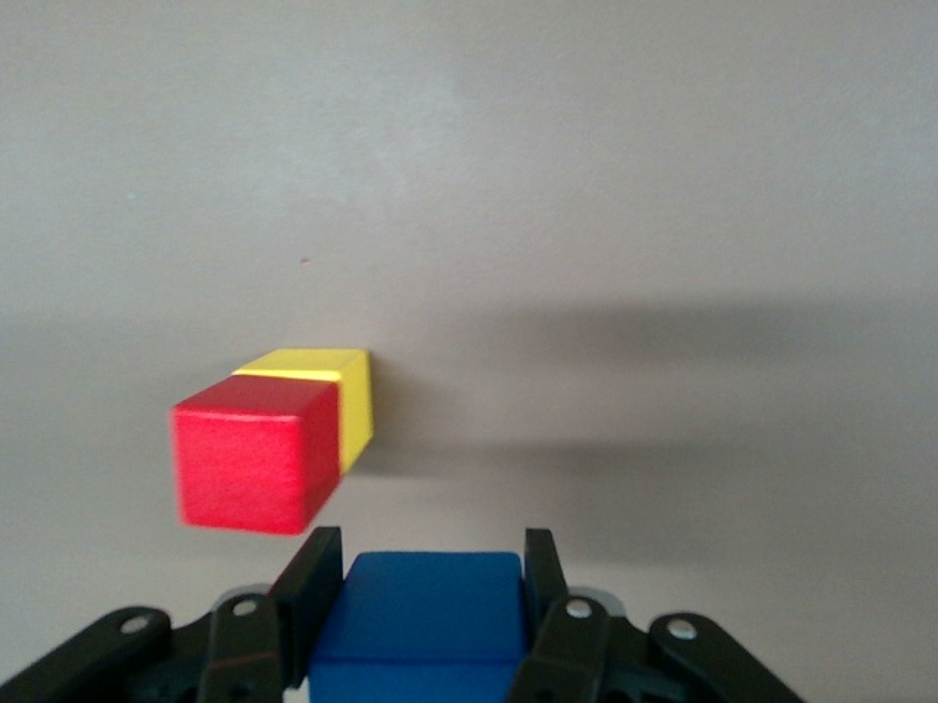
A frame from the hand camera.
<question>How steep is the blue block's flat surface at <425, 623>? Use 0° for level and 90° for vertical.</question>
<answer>83 degrees</answer>
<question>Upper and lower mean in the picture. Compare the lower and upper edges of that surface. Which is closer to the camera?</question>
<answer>the lower edge</answer>
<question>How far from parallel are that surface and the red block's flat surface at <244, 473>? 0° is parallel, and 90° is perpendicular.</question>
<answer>83 degrees</answer>
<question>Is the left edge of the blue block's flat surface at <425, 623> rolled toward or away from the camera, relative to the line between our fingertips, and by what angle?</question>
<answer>0 degrees</answer>
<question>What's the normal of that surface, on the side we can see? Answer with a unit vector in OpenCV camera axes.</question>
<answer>[-0.01, -0.99, -0.10]</answer>
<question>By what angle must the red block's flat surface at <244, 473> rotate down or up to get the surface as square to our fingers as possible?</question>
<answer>turn it 6 degrees up</answer>
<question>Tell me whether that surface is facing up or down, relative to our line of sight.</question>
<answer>down</answer>
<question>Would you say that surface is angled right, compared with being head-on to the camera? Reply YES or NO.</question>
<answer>NO</answer>
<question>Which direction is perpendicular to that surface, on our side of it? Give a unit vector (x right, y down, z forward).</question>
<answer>[-0.08, 0.22, -0.97]</answer>
